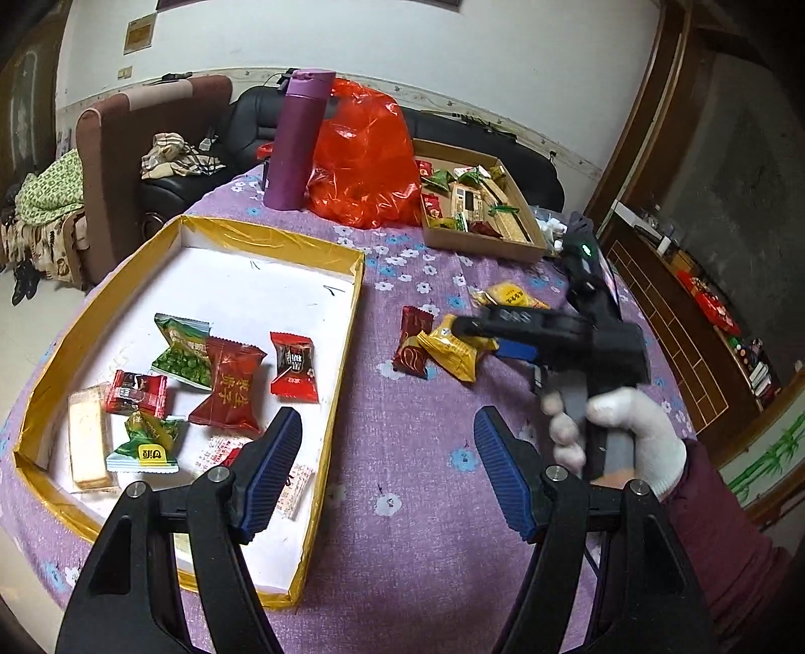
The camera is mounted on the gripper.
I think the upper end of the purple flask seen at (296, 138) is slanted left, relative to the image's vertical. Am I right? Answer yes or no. No.
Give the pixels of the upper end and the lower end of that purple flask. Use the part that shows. (312, 68) and (284, 210)
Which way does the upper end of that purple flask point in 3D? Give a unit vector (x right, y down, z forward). [0.27, -0.78, -0.57]
